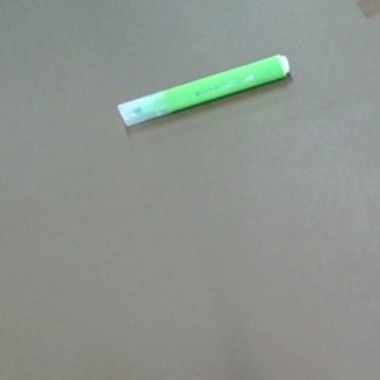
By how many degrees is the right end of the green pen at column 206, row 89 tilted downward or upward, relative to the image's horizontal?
17 degrees upward.
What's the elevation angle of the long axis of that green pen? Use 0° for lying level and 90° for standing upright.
0 degrees.
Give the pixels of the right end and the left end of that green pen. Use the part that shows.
column 289, row 63 and column 121, row 115
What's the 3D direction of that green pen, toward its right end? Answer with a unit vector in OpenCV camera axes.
[0.93, -0.34, -0.11]
